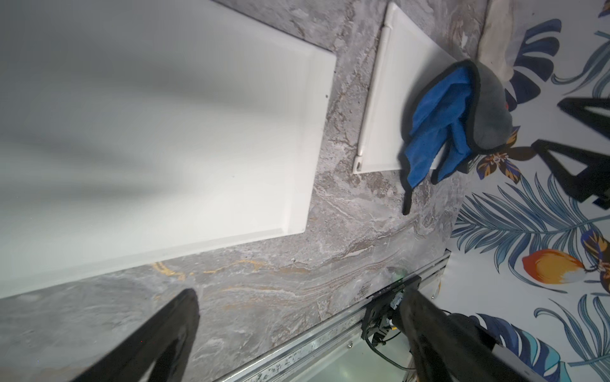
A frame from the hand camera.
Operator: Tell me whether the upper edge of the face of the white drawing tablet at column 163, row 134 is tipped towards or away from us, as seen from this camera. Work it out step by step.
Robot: Normal (right, down, forward): x=0.60, y=0.34, z=-0.73
Result: Towards us
